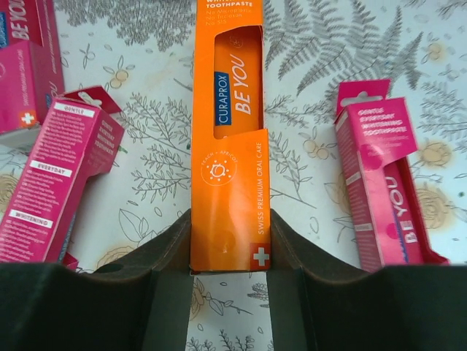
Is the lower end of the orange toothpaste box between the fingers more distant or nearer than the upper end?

nearer

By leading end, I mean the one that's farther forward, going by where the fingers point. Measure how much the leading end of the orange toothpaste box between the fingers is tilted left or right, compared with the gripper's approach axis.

left by 2 degrees

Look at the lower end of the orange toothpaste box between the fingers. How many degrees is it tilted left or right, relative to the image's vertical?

right by 2 degrees

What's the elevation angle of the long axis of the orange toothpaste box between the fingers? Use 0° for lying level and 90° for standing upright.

8 degrees

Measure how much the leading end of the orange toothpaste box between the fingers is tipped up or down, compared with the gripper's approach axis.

up by 20 degrees

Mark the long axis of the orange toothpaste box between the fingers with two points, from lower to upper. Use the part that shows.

x=231, y=270 and x=223, y=0

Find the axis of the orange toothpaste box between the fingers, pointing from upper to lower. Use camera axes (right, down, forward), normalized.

(0.03, 0.94, -0.35)

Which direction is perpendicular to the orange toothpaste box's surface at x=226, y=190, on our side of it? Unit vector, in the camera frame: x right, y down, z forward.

(-0.04, -0.27, -0.96)

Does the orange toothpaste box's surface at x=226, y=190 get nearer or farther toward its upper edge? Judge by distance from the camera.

farther

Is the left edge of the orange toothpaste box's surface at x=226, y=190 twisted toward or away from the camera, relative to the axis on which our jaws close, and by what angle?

away from the camera by 2 degrees

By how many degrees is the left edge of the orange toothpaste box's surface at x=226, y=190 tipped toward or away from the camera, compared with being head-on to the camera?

away from the camera by 4 degrees

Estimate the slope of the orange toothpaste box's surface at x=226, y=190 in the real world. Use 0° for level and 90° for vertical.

3 degrees

